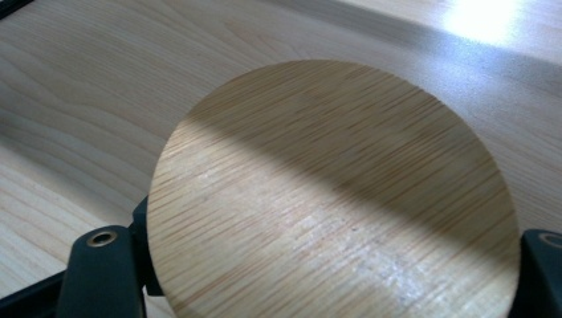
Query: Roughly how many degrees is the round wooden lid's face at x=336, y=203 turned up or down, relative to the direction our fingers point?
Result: up by 43 deg
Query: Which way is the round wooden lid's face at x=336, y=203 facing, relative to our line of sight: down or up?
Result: up
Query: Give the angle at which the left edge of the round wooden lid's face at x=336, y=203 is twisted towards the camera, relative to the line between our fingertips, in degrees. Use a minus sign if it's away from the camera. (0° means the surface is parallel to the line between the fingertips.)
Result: -2
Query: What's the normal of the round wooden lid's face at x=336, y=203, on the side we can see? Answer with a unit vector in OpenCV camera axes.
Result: x=-0.02, y=-0.43, z=-0.90
